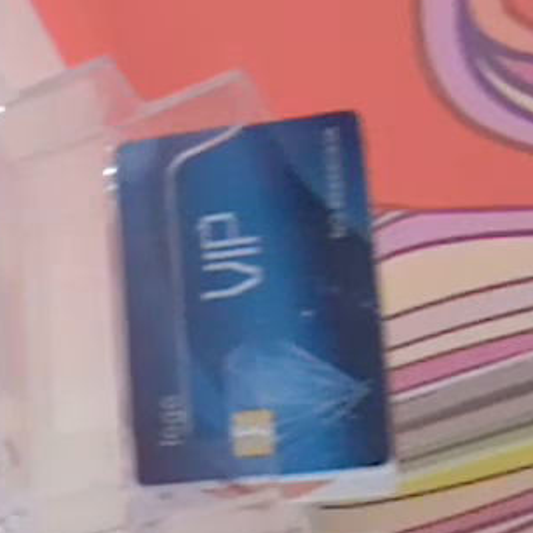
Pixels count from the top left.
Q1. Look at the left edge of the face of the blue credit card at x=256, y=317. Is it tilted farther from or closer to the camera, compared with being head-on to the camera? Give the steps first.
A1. Normal (right, down, forward): x=0.27, y=-0.55, z=-0.79
Result: closer to the camera

